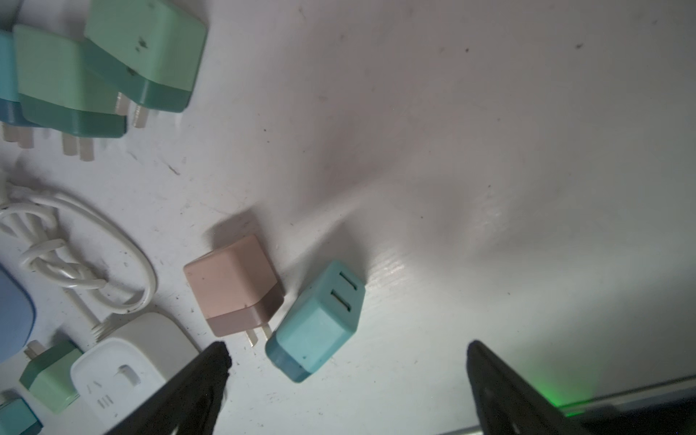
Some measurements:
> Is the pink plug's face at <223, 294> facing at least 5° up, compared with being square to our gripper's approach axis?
Yes
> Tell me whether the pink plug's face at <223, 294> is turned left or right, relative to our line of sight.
Left
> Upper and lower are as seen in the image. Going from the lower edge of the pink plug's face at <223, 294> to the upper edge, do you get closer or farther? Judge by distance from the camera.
Closer
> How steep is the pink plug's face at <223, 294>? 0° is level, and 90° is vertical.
3°
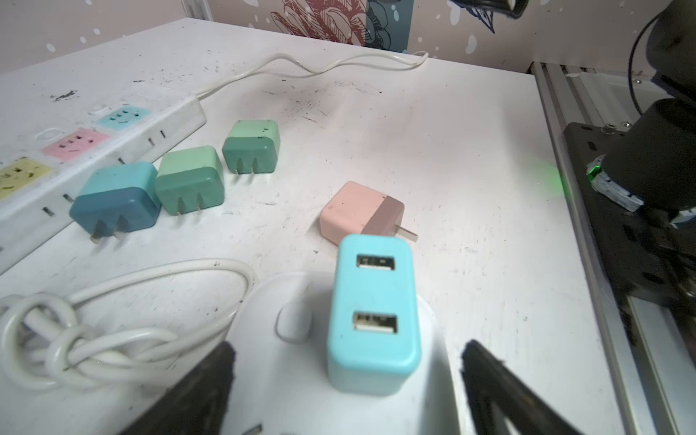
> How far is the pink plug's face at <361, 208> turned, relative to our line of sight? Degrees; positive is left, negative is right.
-3
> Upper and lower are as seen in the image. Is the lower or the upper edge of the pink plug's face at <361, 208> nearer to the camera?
The lower edge
